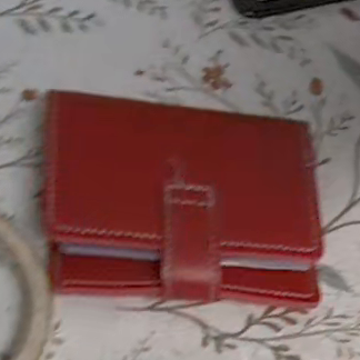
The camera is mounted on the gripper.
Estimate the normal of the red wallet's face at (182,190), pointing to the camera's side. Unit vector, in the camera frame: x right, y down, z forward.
(0.16, -0.61, -0.78)
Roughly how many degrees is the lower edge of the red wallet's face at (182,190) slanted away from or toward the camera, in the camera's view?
Toward the camera by 37 degrees.
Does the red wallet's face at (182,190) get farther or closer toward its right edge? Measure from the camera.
Farther.
